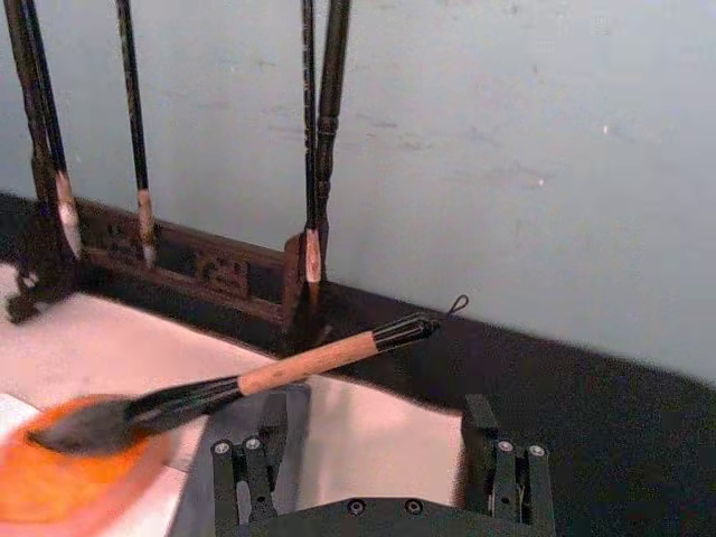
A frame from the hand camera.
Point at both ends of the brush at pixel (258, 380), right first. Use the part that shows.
(438, 322) and (30, 452)
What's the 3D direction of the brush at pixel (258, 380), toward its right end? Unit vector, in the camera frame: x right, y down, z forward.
[0.93, -0.33, -0.17]
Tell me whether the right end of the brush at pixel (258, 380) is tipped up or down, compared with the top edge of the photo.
up
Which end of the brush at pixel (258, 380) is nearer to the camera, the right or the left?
right
